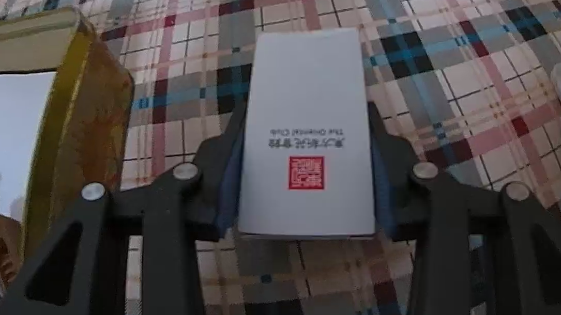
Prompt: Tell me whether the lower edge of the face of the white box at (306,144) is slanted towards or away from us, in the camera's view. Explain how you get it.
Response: Normal (right, down, forward): (-0.11, -0.27, -0.96)
Result: towards us

